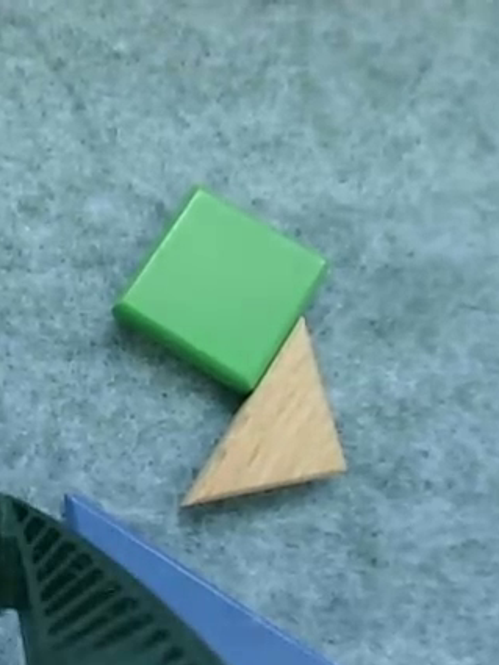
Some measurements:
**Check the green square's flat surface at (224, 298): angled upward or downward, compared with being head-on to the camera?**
Up

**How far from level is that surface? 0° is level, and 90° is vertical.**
1 degree

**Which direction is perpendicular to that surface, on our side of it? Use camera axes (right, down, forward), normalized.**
[0.23, -0.25, -0.94]

